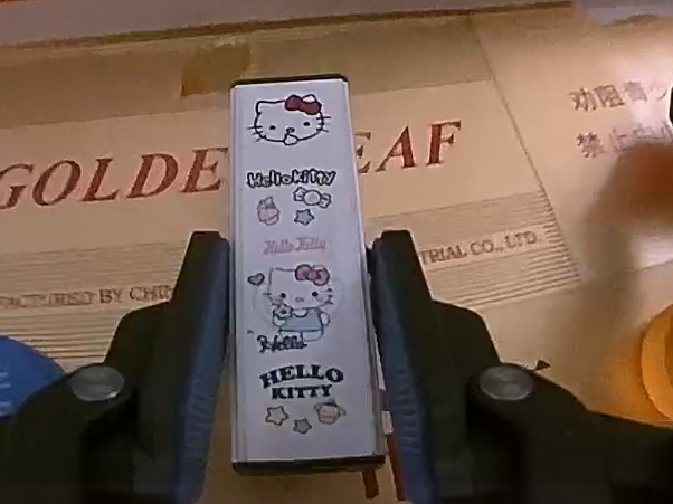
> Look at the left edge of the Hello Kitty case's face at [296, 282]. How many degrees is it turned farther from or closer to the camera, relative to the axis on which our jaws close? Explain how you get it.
Normal (right, down, forward): (0.10, -0.39, -0.92)
Line between the fingertips: (1.00, 0.00, 0.06)
Result: 3° closer to the camera
